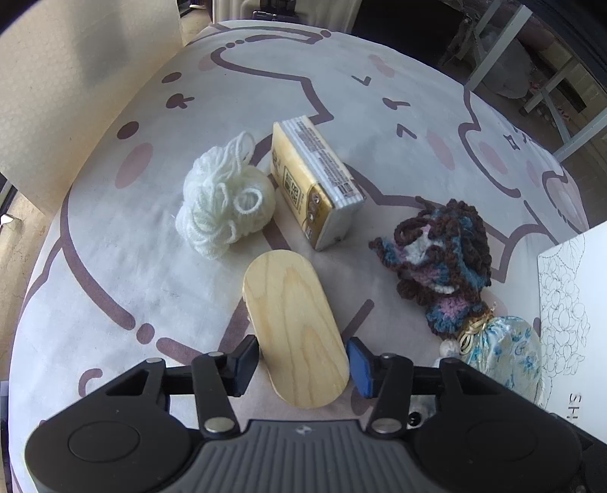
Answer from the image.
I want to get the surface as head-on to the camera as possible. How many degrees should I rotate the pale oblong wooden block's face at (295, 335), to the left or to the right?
0°
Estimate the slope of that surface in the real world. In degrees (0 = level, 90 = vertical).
8°
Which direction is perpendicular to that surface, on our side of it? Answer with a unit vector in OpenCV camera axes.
x=0.02, y=-0.36, z=-0.93
